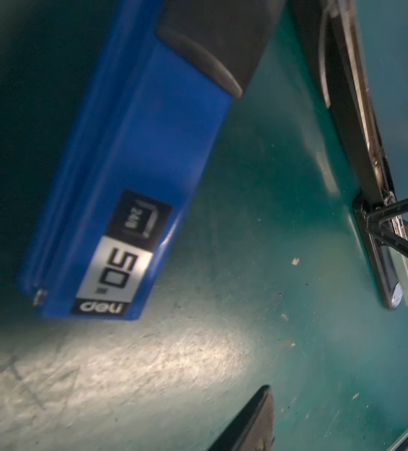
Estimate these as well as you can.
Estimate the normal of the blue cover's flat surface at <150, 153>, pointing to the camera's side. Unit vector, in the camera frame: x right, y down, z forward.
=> [0.24, 0.31, -0.92]
